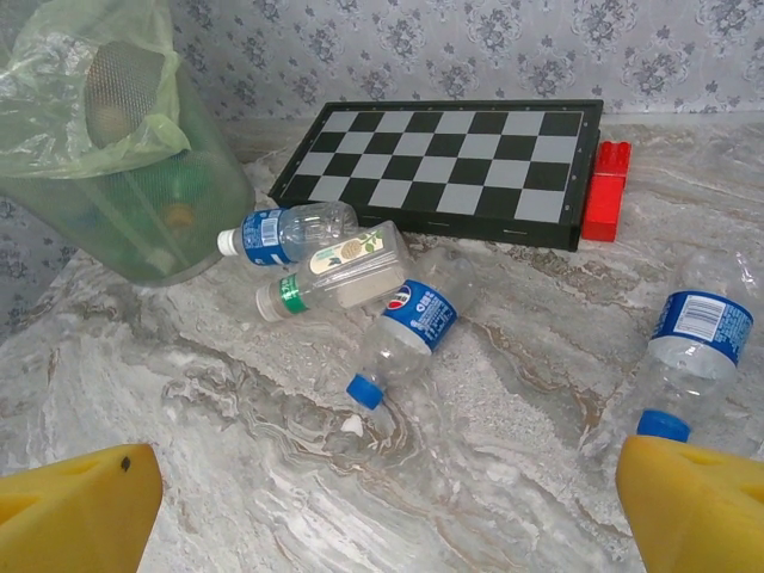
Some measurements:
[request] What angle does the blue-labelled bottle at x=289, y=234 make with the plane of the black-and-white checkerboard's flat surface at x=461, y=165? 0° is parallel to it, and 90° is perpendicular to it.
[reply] 3°
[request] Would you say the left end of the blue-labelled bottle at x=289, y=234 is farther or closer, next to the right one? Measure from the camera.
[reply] farther
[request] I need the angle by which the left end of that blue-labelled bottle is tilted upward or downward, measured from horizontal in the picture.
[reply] down by 13°
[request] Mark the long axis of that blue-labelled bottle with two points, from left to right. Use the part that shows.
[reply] x=219, y=249 and x=357, y=219
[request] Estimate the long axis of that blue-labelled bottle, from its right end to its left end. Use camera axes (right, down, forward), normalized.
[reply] (-0.95, 0.17, 0.27)
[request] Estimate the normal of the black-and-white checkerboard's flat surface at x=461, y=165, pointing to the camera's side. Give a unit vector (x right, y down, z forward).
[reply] (-0.27, -0.55, -0.79)
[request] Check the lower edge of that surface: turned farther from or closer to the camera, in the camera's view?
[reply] closer
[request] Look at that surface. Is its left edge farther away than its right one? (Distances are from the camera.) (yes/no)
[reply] yes
